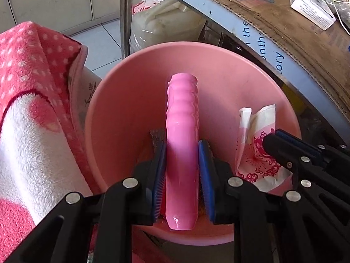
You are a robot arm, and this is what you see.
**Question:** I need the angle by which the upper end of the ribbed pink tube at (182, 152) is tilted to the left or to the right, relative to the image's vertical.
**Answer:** left by 1°

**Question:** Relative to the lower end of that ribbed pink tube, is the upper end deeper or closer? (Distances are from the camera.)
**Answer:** deeper

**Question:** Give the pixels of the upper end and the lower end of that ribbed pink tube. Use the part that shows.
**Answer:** (181, 73) and (183, 230)

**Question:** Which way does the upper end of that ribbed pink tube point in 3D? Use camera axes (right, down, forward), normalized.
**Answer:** x=0.00, y=-0.95, z=0.30

